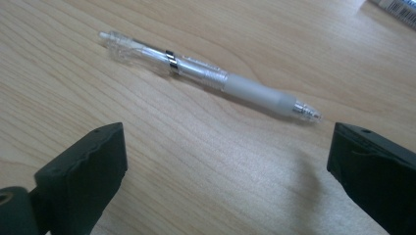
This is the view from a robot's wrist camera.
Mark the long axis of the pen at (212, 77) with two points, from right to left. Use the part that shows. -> (321, 117) and (98, 37)
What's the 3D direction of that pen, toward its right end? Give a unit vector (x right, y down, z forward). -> (0.91, 0.37, -0.21)
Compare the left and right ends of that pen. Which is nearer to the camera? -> right
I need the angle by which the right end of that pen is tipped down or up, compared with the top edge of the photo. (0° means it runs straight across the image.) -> 20° down
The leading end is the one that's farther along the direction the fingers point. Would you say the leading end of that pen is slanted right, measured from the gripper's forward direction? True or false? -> false
